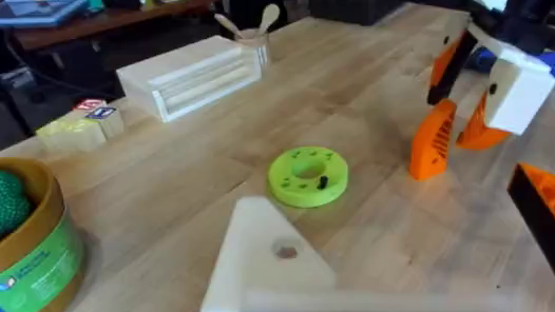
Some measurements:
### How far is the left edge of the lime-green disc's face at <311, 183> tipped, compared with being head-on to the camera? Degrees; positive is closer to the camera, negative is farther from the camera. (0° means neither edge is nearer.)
-8

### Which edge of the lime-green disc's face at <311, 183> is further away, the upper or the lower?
the upper edge

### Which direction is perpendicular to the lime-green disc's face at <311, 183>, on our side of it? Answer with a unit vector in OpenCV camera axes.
(-0.14, -0.80, -0.59)

